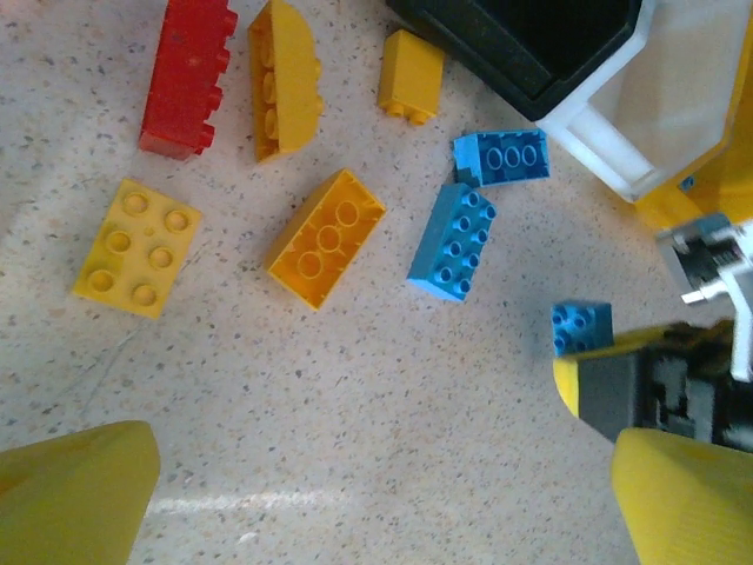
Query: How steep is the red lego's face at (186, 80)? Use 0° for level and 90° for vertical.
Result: 3°
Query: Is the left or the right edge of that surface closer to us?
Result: left
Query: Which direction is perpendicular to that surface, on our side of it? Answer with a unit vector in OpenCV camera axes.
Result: (0.49, 0.05, -0.87)
